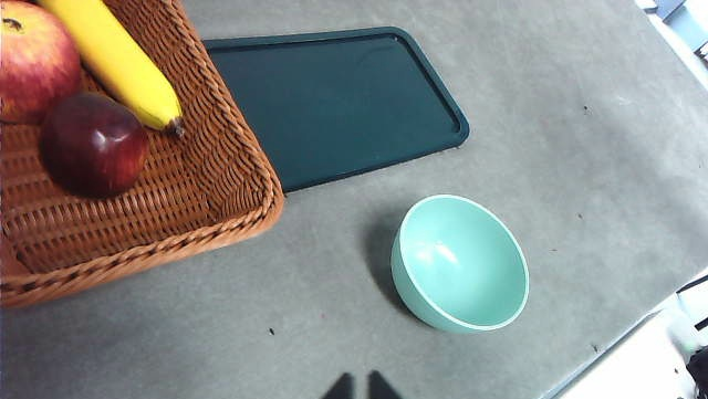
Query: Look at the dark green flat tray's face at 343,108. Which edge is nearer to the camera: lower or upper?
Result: lower
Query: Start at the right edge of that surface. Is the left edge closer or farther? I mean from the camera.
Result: closer
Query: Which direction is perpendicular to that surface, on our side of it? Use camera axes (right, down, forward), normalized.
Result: x=0.38, y=-0.53, z=-0.75
